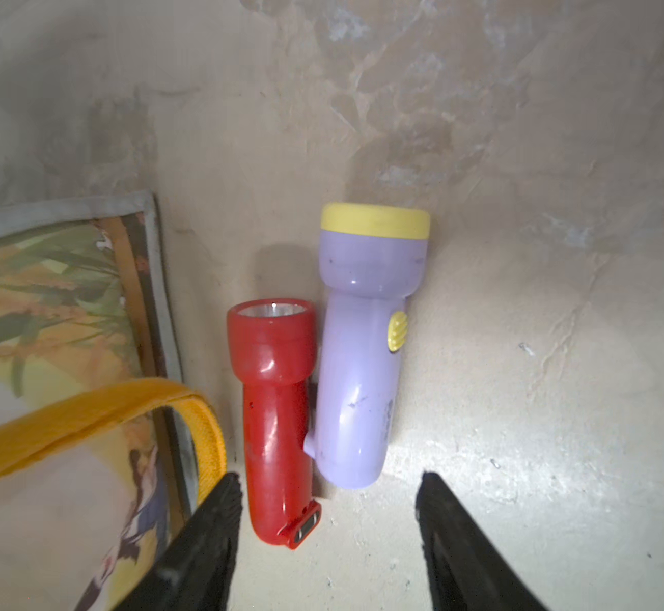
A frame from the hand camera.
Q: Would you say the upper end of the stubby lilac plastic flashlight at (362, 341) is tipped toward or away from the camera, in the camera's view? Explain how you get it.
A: Ends: upper (379, 205); lower (343, 487)
Axis, lower to upper (right, down, forward): x=0.10, y=-0.96, z=-0.27
Result: toward
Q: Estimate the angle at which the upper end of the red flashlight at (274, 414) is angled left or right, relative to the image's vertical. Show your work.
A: Ends: upper (268, 299); lower (282, 551)
Result: left by 3°
